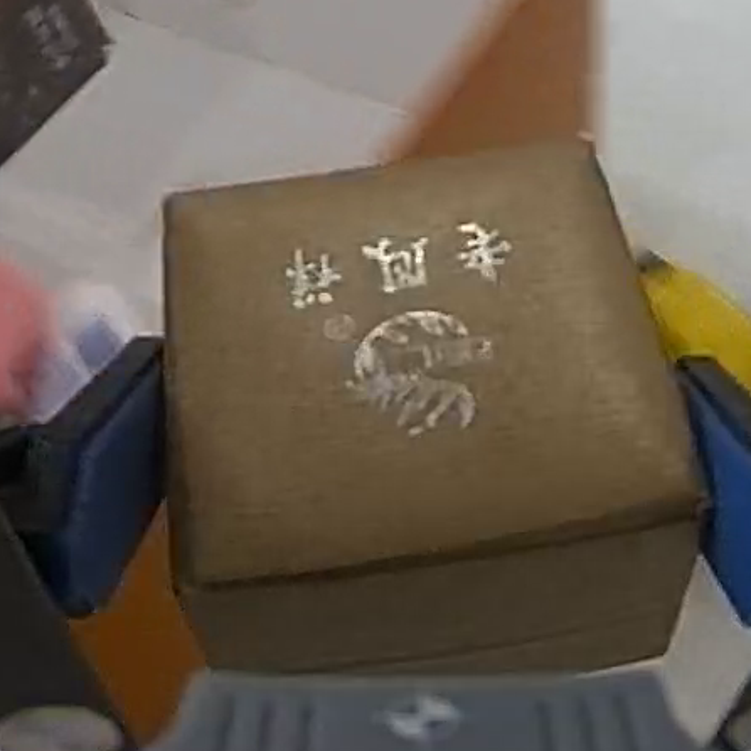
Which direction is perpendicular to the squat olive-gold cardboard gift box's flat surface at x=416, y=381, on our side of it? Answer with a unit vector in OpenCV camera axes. x=-0.05, y=-0.52, z=-0.85
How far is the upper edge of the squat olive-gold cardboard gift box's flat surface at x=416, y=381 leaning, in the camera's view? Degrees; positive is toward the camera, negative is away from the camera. -31
